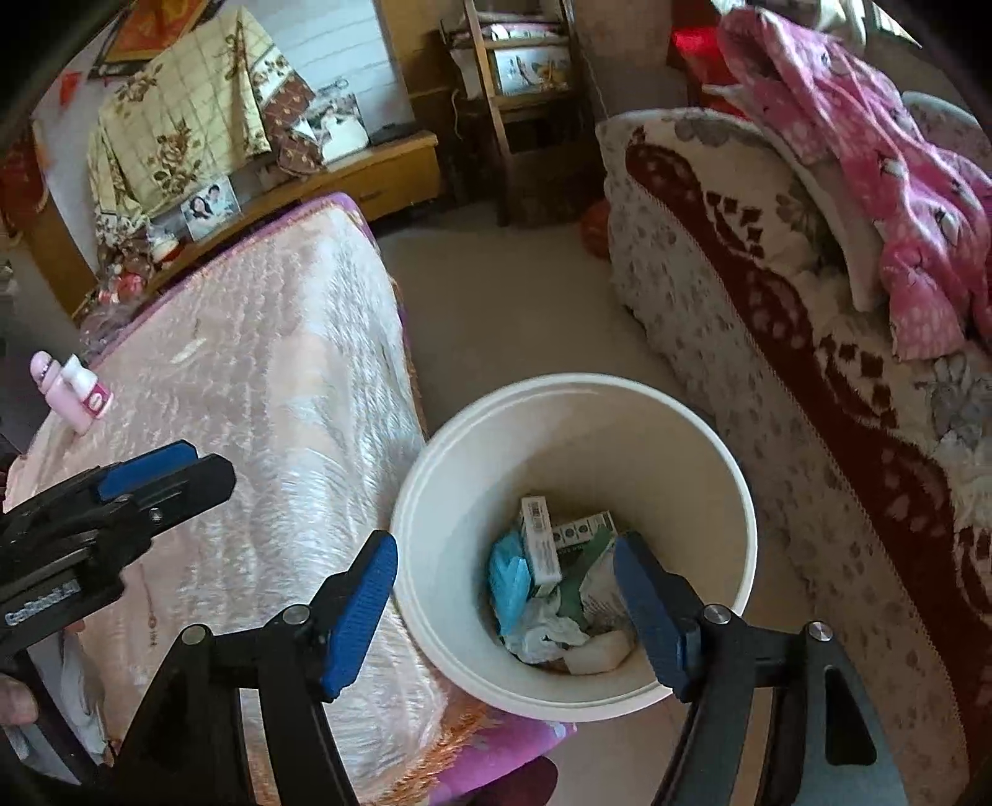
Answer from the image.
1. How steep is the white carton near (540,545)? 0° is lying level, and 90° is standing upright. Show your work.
Ends: upper (529,496); lower (550,594)
Axis, lower to upper (right, down, forward): (-0.15, -0.74, 0.66)
Up: (-0.15, -0.65, -0.75)
Result: 1°.
